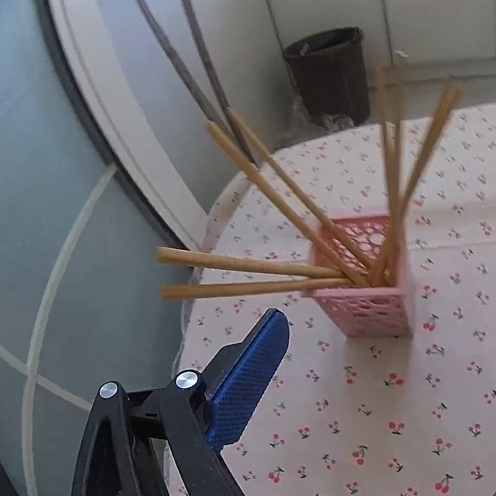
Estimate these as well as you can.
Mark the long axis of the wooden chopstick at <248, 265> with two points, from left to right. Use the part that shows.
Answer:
<156, 253> and <342, 273>
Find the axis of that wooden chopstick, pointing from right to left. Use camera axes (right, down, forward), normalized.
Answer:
x=-0.81, y=-0.11, z=-0.57
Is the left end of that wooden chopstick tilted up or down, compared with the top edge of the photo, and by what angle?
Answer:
Up by 6°.
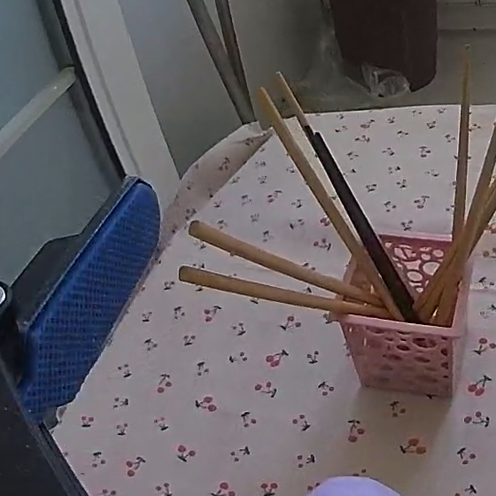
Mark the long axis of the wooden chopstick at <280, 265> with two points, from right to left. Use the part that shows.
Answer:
<374, 299> and <188, 225>
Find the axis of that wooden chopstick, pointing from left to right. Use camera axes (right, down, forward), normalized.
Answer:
x=0.68, y=0.29, z=0.67
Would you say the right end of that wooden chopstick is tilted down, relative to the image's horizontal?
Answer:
Yes.
